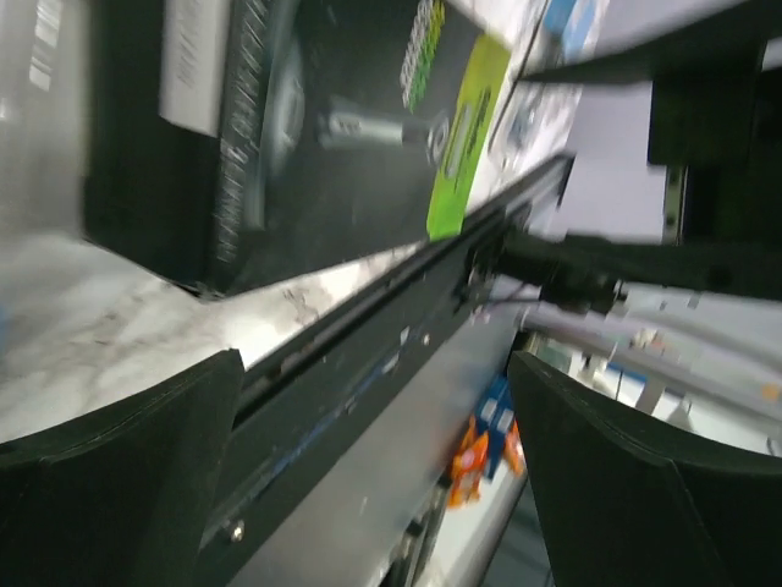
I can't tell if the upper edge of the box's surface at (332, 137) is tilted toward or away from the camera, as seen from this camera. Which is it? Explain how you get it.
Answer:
Normal (right, down, forward): (0.85, 0.37, -0.37)
Result: toward
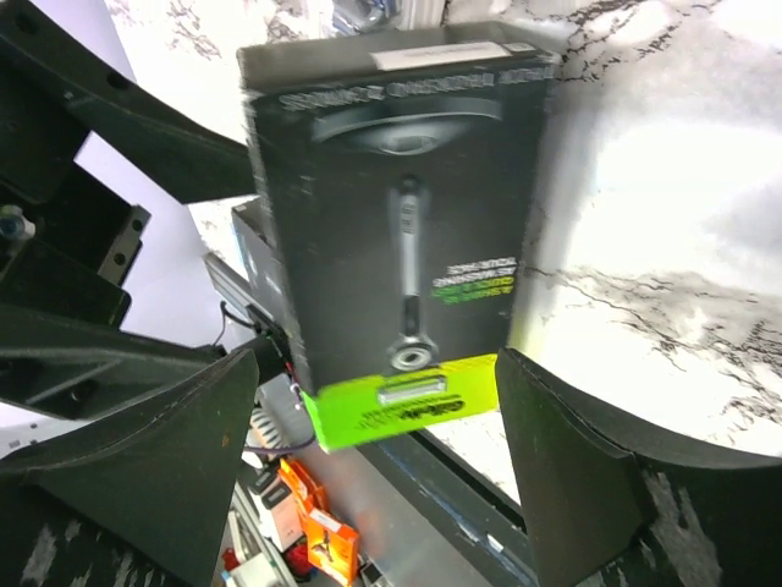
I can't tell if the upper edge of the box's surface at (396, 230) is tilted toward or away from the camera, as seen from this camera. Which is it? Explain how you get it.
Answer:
Normal (right, down, forward): (0.21, 0.63, -0.75)
Result: toward
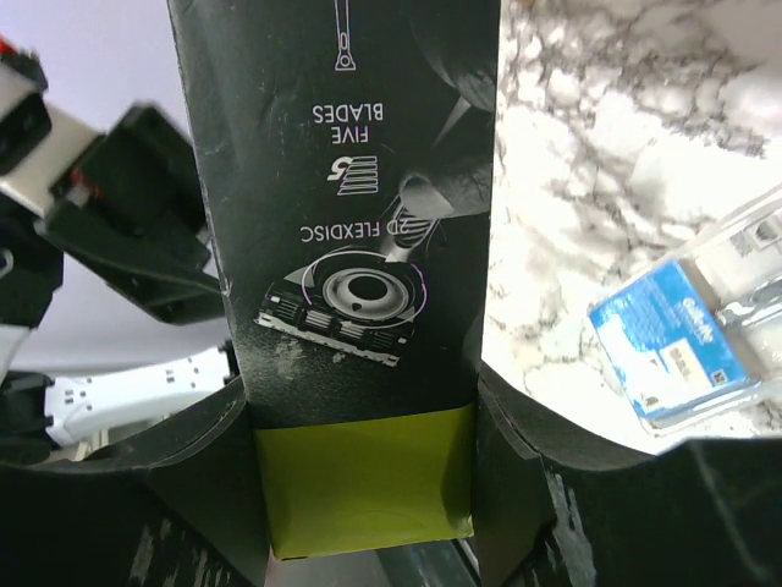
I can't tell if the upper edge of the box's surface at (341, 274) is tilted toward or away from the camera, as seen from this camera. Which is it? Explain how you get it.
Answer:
Normal (right, down, forward): (0.12, 0.37, -0.92)
Result: toward
